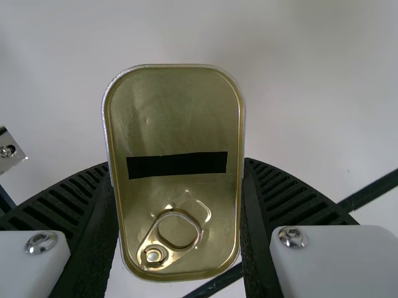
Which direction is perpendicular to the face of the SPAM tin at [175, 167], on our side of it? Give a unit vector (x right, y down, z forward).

[0.10, 0.19, -0.98]

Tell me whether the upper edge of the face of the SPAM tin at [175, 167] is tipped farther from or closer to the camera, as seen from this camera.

closer

